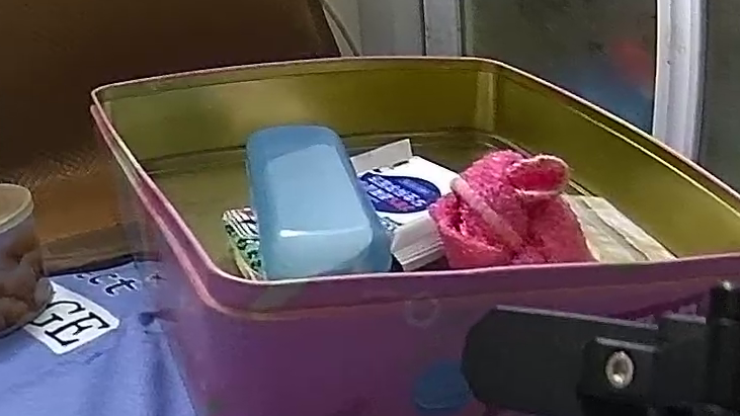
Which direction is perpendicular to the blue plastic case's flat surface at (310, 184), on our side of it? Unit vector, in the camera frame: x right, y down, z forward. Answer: x=-0.09, y=-0.90, z=-0.43
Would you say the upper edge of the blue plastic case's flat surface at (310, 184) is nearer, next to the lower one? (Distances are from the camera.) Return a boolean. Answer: False
